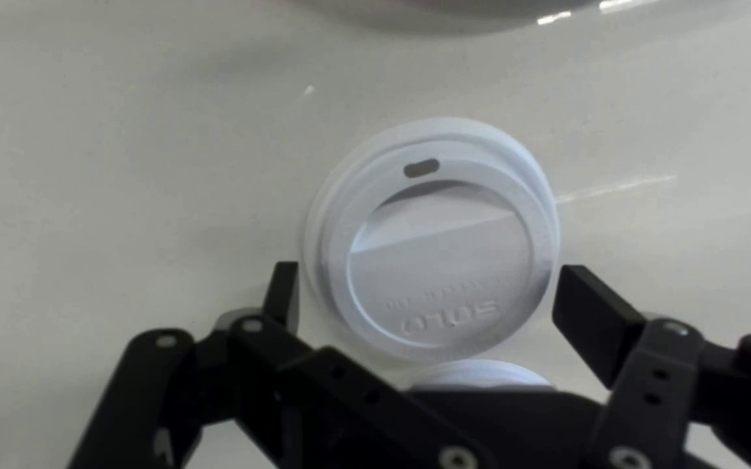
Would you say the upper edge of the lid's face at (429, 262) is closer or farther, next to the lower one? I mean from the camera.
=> Closer.
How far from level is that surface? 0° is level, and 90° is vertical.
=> 4°.
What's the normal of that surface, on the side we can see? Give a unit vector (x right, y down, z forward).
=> x=0.03, y=0.27, z=-0.96
